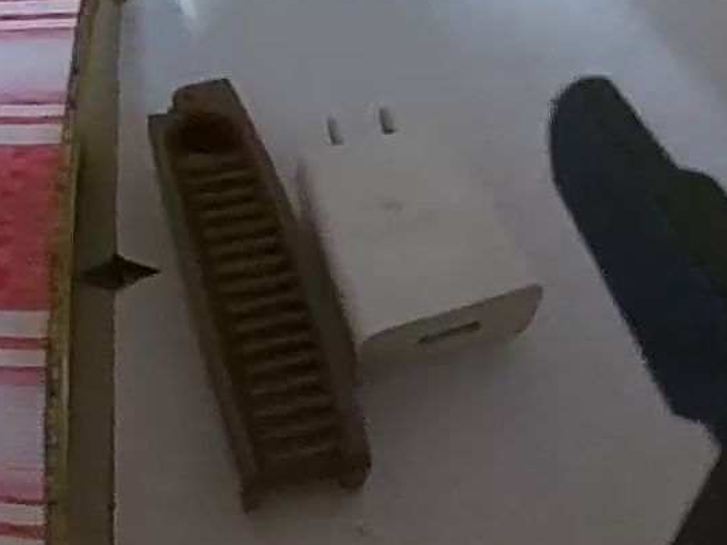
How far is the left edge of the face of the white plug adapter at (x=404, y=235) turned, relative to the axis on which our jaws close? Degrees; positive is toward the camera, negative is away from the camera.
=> -5
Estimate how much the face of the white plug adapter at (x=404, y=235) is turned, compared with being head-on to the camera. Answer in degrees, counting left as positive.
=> -4
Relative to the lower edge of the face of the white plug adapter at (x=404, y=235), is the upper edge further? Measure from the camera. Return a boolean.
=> True
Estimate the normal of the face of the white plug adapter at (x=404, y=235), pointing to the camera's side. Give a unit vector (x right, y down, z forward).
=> (0.03, -0.55, -0.84)
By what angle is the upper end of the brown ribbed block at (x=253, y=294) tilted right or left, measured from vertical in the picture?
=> 17° left.
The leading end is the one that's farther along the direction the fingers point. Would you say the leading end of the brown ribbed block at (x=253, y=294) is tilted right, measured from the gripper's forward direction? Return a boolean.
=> False
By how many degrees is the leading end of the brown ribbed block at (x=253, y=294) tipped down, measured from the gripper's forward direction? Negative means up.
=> -14
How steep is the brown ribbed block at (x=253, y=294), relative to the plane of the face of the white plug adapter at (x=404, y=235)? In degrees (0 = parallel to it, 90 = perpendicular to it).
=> 2°.
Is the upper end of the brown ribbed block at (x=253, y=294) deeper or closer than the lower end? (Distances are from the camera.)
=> Deeper.
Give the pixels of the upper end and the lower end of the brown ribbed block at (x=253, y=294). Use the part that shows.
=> (x=192, y=84) and (x=319, y=498)
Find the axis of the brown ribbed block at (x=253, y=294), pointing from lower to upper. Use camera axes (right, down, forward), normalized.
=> (-0.33, -0.81, 0.47)
